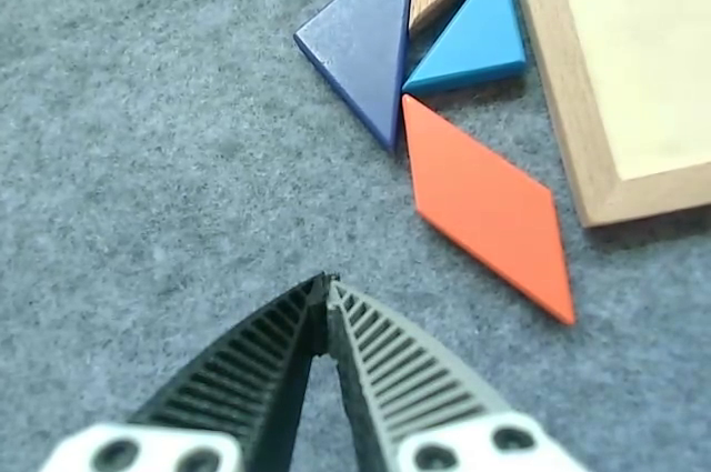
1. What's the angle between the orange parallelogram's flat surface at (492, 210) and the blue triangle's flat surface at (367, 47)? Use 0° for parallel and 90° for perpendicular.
1 deg
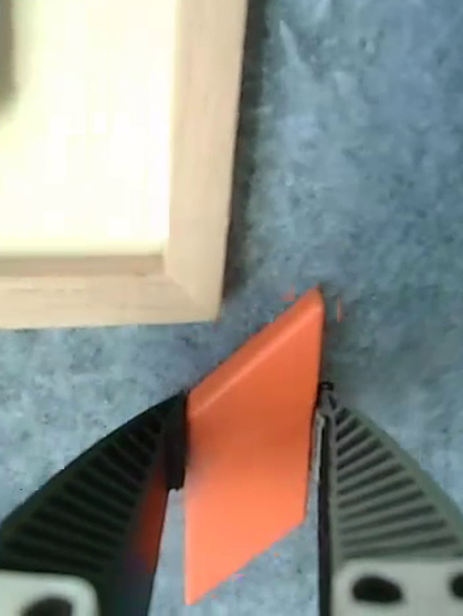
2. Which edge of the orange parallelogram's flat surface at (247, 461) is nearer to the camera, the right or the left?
the left edge
